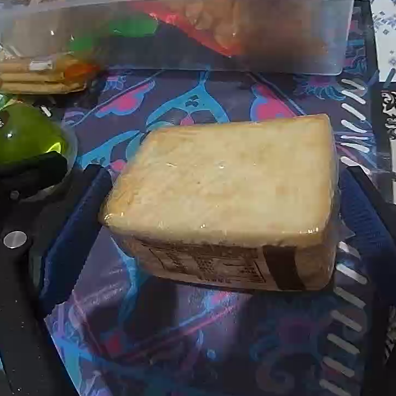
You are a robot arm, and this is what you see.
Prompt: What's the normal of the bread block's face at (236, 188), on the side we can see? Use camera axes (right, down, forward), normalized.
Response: x=-0.24, y=-0.49, z=-0.84

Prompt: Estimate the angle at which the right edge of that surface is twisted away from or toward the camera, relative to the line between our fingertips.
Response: Toward the camera by 11 degrees

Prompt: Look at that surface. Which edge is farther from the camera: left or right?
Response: The left edge

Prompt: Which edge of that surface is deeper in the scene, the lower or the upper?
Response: The upper edge

